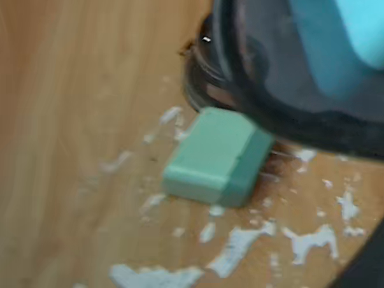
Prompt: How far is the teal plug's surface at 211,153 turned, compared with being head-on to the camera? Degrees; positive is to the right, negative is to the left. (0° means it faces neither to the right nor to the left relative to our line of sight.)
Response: 1

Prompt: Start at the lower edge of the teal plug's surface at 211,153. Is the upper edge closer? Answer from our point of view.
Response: No

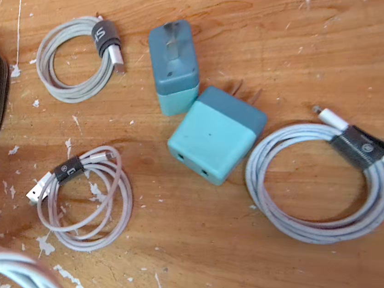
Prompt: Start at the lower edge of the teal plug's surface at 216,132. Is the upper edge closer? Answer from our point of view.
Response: No

